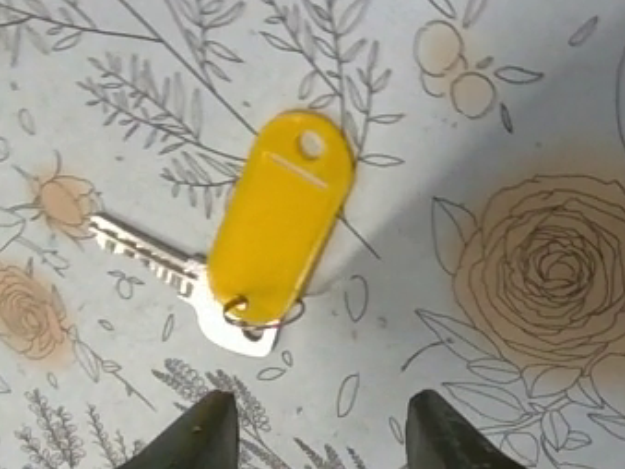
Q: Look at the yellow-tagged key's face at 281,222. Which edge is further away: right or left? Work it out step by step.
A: Normal (right, down, forward): x=-0.35, y=0.26, z=-0.90
Result: the left edge
